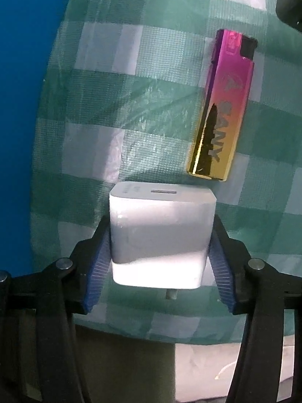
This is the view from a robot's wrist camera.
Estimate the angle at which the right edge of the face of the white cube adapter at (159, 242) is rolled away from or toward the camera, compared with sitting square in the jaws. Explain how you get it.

Normal (right, down, forward): [-0.07, 0.35, -0.94]
Line between the fingertips: [1.00, 0.01, -0.04]
Result: 2 degrees toward.

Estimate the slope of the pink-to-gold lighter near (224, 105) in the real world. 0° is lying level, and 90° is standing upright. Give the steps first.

Ends: upper (237, 31); lower (207, 179)
Axis, lower to upper (right, down, forward): [0.18, -0.91, -0.38]
Up: [-0.07, 0.32, -0.94]
Result: 3 degrees.

